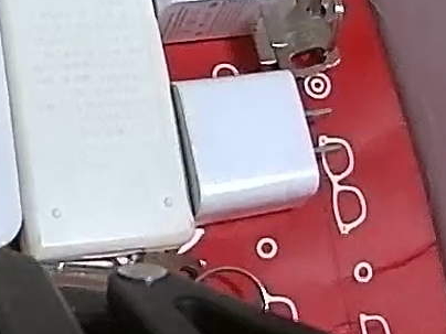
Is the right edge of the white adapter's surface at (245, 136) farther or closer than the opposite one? farther
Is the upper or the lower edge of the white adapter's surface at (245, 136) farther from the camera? the upper edge
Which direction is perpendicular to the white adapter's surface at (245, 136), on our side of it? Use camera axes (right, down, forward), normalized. [0.28, -0.32, -0.90]
